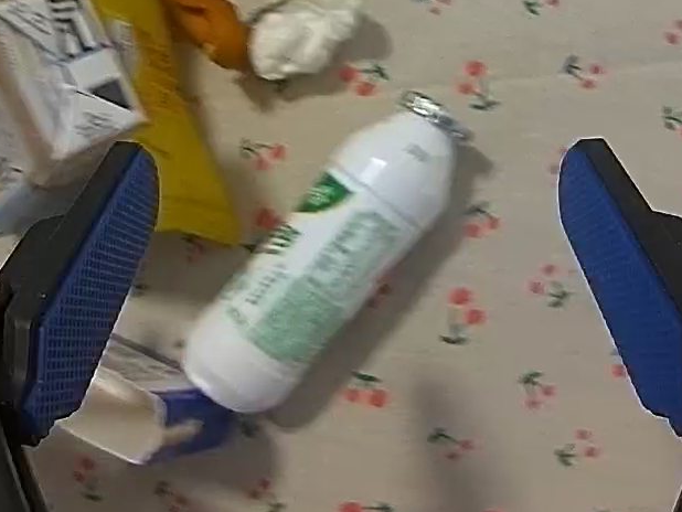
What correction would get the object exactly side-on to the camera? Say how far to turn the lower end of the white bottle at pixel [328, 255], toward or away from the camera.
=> turn it 5 degrees toward the camera
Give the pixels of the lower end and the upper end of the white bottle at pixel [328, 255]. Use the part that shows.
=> [205, 394] and [446, 111]
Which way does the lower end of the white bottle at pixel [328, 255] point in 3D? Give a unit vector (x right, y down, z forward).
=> x=-0.63, y=0.77, z=0.07
